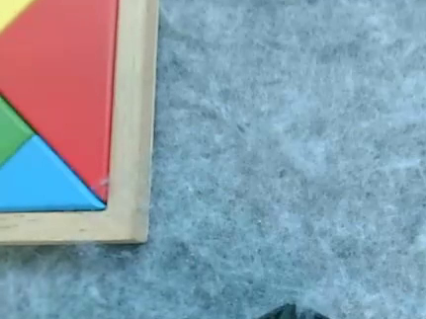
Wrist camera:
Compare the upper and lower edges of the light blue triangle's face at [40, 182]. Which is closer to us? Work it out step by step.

Normal (right, down, forward): (-0.30, -0.27, -0.92)
Result: the lower edge

